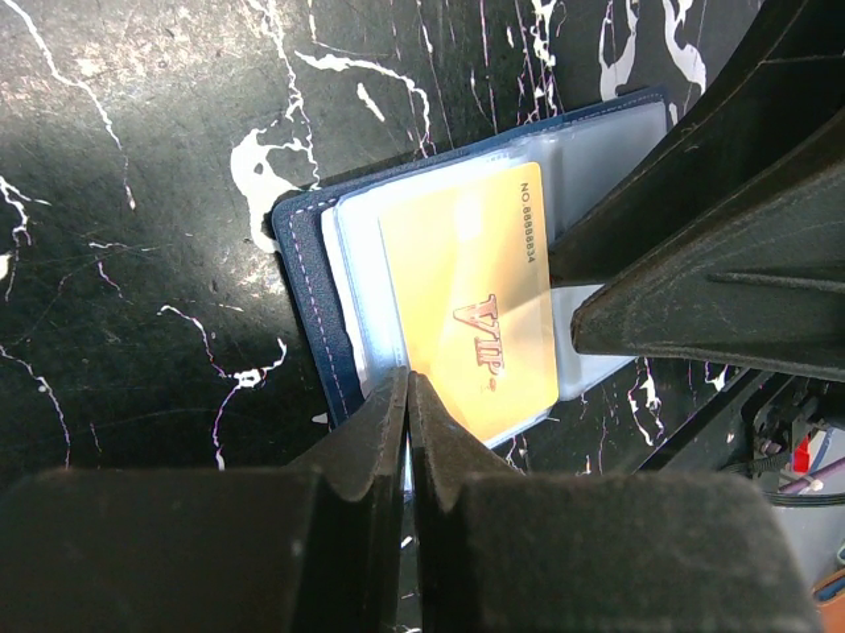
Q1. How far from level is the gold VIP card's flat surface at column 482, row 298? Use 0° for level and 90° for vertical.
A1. 4 degrees

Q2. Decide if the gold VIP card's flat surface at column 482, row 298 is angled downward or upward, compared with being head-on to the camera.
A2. downward

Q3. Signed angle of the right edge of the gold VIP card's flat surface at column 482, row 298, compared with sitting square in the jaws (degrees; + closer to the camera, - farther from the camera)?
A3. -29

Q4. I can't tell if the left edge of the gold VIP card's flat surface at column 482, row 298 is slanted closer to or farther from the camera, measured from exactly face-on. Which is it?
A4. closer to the camera

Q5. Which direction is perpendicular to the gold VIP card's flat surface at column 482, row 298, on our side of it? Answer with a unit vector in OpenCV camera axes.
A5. [0.50, 0.28, -0.82]

